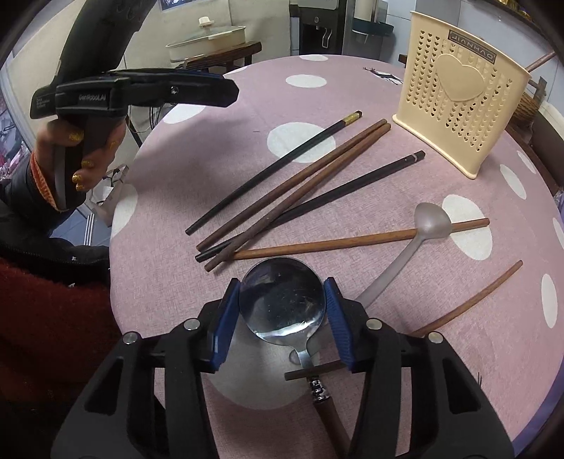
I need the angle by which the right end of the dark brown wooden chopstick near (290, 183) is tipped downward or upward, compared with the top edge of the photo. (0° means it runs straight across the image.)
34 deg up.
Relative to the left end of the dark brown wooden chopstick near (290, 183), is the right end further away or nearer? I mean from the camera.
Further away.
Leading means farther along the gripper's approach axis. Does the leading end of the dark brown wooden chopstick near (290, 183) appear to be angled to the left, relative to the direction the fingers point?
No.
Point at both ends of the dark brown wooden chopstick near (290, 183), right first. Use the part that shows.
(386, 122) and (197, 250)
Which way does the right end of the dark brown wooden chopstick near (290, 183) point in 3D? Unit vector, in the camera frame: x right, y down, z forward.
[0.74, -0.58, 0.32]
